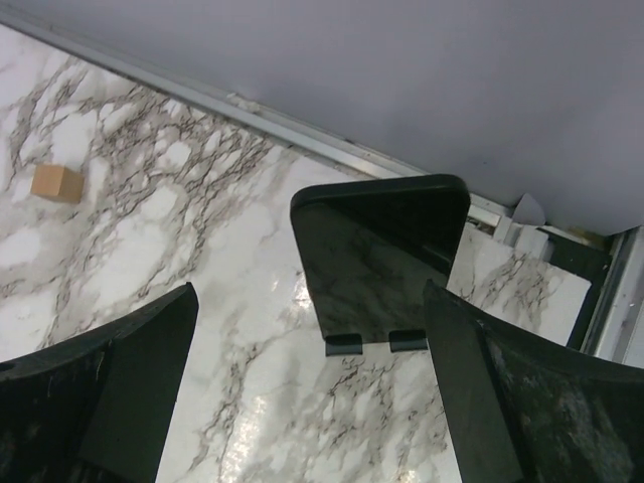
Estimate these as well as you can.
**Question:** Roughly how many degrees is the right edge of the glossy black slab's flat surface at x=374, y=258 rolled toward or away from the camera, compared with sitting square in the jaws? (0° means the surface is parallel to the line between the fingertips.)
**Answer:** away from the camera by 2°

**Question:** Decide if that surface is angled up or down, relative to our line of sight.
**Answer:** down

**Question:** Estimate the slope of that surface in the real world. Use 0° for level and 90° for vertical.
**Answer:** 68°

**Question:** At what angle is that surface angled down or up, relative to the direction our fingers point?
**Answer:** down by 7°

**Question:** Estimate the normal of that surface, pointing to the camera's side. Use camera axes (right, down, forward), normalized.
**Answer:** x=0.04, y=0.83, z=-0.55

